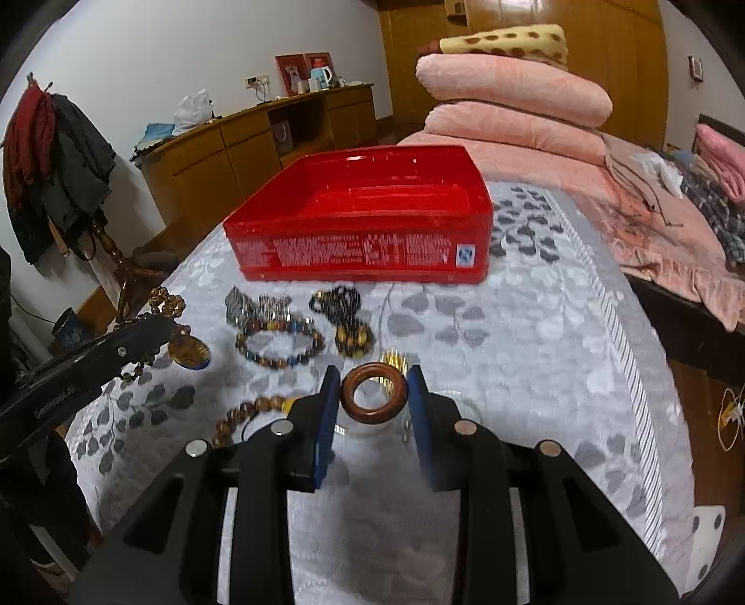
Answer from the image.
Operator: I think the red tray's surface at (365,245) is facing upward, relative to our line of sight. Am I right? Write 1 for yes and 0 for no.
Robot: 0
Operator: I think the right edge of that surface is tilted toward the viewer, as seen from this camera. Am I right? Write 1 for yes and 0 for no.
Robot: 1
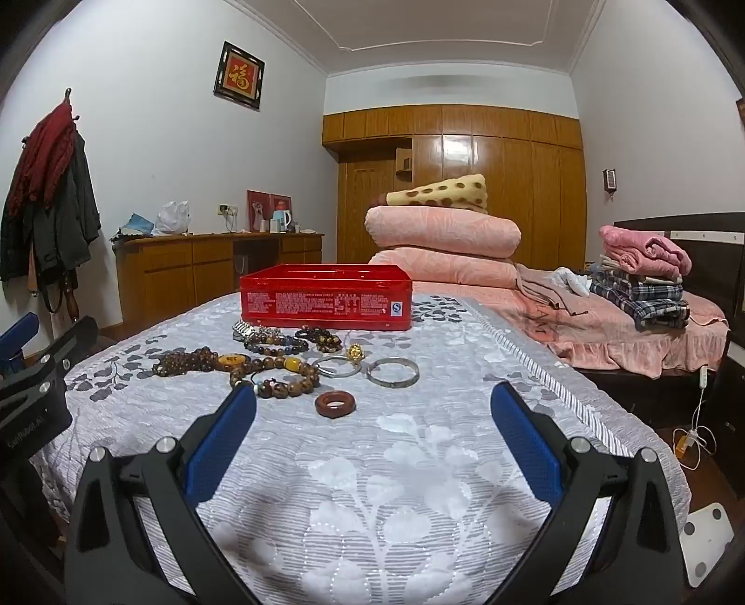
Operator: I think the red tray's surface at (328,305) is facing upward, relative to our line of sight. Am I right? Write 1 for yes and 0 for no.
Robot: 0
